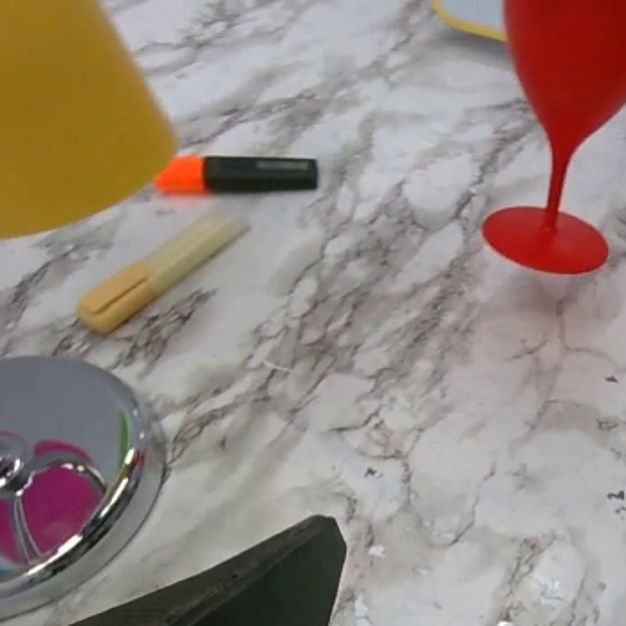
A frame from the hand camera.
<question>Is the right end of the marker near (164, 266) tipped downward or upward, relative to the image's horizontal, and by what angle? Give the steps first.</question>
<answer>Ends: right (240, 215); left (83, 321)
Result: 34 degrees up</answer>
